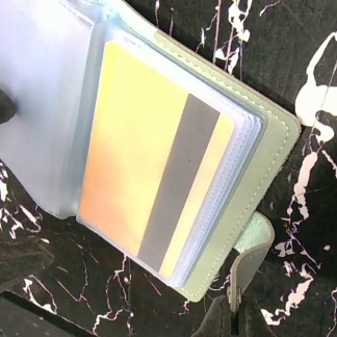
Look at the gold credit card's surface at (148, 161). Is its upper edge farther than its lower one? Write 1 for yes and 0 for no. 0
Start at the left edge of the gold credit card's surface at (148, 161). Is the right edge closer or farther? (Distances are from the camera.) closer
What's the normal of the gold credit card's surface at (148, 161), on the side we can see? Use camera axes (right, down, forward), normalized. [-0.54, 0.37, -0.76]
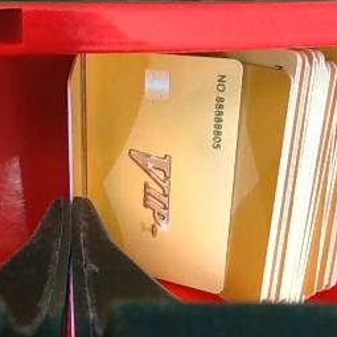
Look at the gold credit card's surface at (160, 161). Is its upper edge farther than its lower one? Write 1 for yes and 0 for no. 0
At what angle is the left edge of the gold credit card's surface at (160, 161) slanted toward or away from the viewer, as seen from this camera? 12 degrees away
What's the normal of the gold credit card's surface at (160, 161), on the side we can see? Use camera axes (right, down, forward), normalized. [-0.18, 0.38, -0.91]
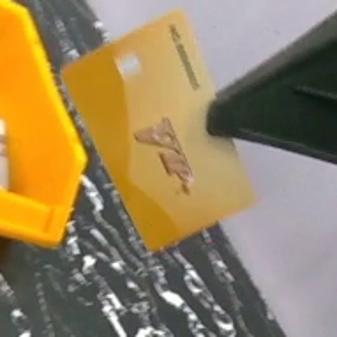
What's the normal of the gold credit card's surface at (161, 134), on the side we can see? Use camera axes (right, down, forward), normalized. [0.08, 0.25, -0.97]
